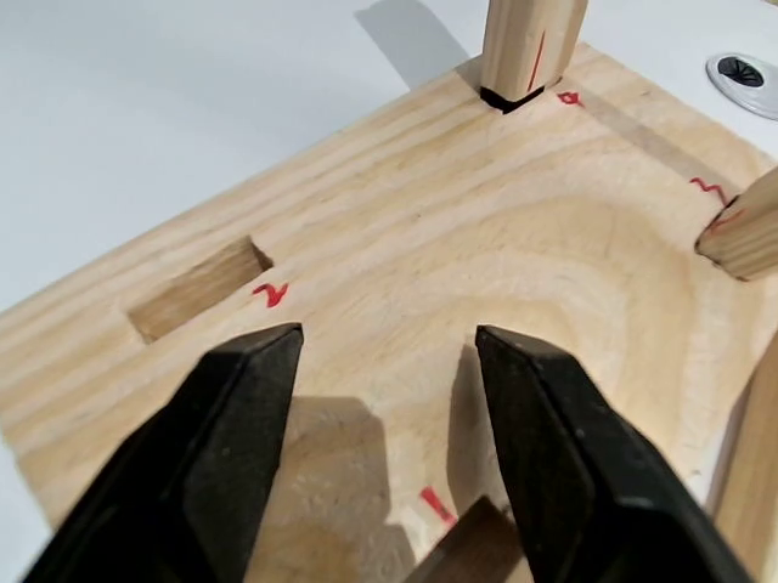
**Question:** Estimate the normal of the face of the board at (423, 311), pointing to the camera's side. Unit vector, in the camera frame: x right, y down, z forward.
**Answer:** x=0.02, y=-0.48, z=-0.88

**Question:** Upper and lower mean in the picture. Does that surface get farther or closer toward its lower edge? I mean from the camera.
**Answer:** closer

